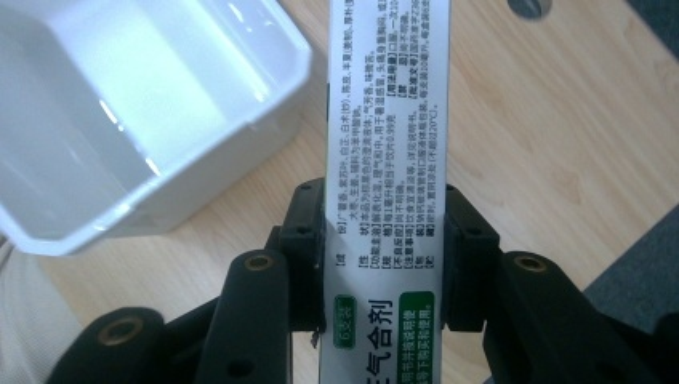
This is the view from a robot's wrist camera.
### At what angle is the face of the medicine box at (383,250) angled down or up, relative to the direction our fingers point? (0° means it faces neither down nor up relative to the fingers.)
21° up

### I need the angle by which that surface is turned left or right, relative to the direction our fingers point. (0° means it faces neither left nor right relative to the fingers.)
2° left

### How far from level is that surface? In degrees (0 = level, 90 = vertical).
8°

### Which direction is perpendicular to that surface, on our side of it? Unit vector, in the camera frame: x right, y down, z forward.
[-0.02, -0.05, -1.00]

